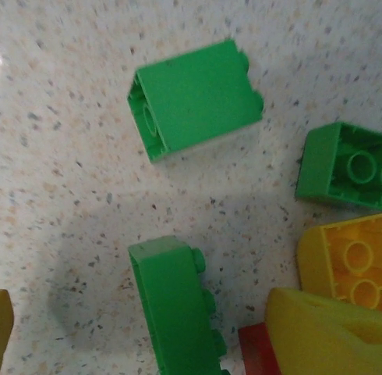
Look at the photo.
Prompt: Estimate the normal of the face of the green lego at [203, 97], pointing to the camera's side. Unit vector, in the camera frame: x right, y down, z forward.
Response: x=0.28, y=-0.08, z=-0.96

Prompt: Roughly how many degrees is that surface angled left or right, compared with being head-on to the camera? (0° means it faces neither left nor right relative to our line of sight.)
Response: 19° right.

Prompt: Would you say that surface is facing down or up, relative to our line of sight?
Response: Up.

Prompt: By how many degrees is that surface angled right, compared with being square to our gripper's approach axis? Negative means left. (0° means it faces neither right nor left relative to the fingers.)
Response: 7

